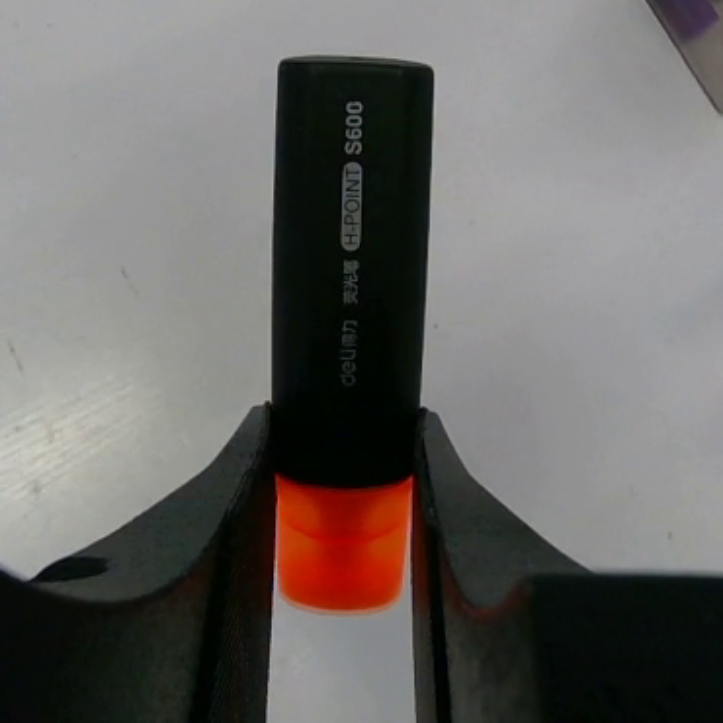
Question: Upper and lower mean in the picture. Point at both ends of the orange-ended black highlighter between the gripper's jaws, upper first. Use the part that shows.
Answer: 351,58 and 346,612

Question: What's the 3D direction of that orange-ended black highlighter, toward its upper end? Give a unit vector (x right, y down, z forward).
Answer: (0.01, -0.93, -0.37)

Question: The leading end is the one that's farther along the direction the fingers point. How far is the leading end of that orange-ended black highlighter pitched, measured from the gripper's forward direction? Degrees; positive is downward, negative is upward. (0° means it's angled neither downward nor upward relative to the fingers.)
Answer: -59

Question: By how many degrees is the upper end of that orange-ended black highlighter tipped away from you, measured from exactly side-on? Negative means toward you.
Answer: -23

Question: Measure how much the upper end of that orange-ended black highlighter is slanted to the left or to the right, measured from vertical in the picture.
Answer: 1 degree to the right

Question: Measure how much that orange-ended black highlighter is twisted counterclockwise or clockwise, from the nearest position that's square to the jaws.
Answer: 1 degree clockwise

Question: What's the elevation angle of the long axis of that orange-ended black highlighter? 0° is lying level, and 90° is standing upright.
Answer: 28 degrees

